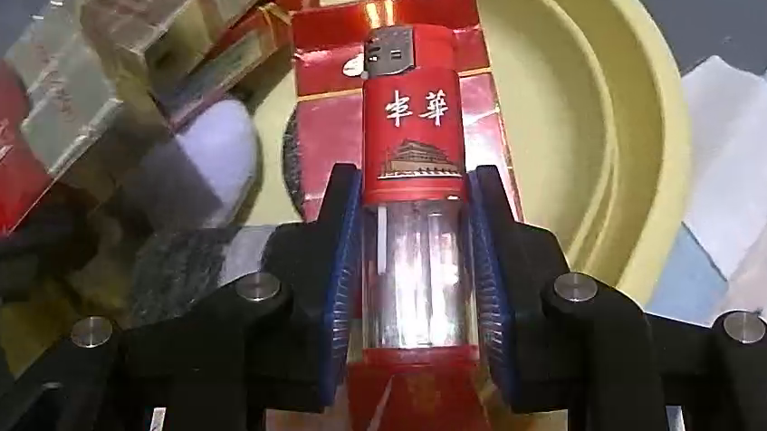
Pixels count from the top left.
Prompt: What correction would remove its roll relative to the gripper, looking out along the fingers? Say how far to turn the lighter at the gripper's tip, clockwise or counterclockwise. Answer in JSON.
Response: {"turn": "none", "degrees": 0}

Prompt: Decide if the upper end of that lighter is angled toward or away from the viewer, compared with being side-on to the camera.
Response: Away.

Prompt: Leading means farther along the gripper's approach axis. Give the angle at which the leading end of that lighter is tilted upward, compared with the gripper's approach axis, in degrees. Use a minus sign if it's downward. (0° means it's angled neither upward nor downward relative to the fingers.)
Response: 46

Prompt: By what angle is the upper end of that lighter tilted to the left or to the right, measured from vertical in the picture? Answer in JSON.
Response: {"direction": "none", "degrees": 0}

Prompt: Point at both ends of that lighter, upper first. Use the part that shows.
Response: (410, 24) and (412, 367)

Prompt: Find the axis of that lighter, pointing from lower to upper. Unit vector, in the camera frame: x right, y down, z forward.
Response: [0.01, -0.98, 0.20]

